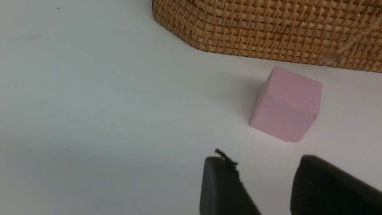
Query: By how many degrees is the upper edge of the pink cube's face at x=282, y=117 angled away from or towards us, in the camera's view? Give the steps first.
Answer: Normal (right, down, forward): [-0.28, 0.65, -0.71]
Result: 42° towards
